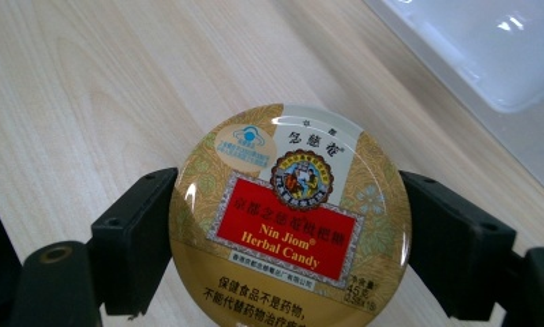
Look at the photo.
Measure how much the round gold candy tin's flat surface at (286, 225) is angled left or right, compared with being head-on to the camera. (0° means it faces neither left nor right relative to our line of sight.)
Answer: 5° right
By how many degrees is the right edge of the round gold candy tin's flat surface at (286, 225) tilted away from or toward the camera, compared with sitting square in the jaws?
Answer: 1° toward the camera
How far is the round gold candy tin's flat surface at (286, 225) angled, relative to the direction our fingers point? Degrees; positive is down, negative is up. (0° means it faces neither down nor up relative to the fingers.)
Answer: -30
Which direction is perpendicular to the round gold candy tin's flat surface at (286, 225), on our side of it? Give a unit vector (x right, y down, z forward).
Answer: x=0.04, y=-0.21, z=-0.98
